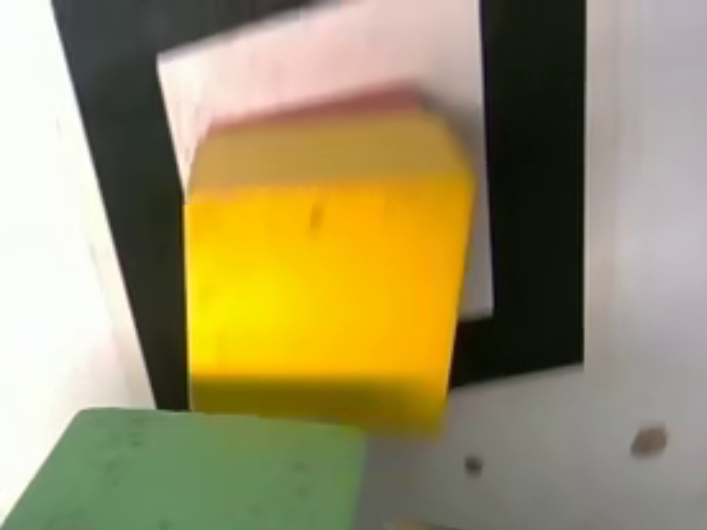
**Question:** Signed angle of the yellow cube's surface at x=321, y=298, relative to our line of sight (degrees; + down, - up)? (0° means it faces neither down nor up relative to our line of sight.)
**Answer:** 19

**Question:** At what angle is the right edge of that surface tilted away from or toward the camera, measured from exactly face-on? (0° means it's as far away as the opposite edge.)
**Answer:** 3 degrees away

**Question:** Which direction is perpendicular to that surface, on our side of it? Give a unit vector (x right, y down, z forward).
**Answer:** [0.07, 0.31, -0.95]

